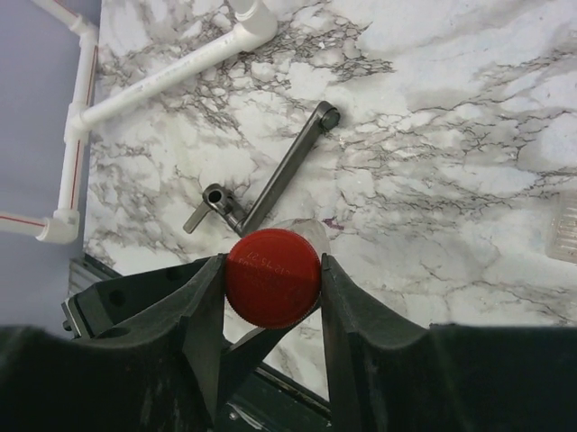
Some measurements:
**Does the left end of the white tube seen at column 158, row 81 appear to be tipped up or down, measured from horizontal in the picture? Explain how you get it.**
Ends: left column 73, row 126; right column 238, row 40
Result: Down

